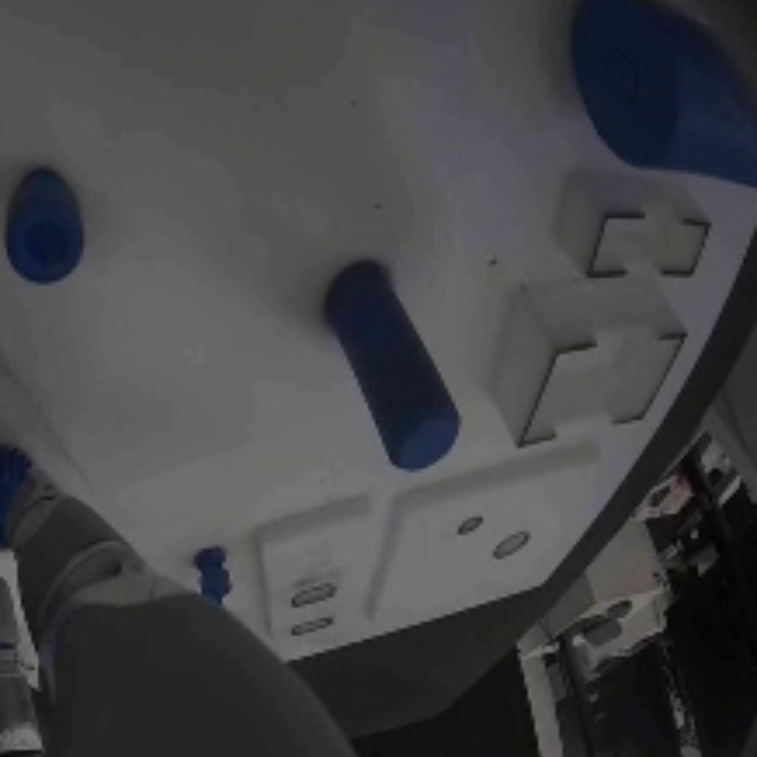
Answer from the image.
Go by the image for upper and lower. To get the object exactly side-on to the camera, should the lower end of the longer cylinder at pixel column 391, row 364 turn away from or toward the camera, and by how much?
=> turn it 35° away from the camera
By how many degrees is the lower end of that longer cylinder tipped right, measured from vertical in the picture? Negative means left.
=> 25
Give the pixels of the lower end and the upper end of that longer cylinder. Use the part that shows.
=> column 433, row 463 and column 341, row 269
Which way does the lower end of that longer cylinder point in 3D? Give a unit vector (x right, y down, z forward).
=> [0.40, 0.73, -0.55]
